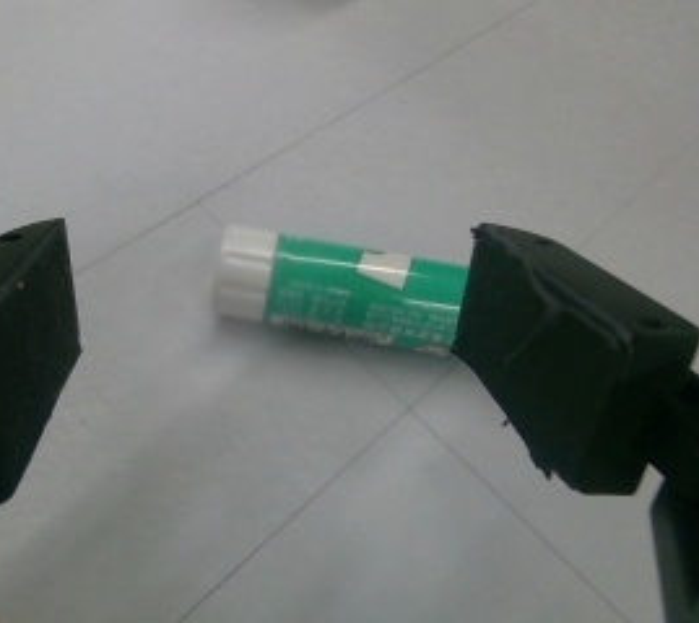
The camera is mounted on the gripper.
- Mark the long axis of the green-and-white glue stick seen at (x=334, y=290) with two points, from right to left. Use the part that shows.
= (x=459, y=314) and (x=217, y=268)
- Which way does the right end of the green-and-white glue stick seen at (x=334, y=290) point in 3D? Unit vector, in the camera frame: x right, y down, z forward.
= [0.97, 0.19, 0.15]
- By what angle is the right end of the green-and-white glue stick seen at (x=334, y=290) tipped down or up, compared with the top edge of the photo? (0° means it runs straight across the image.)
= 11 degrees down
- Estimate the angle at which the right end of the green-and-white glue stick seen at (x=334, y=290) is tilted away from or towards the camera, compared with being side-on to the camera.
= 7 degrees away
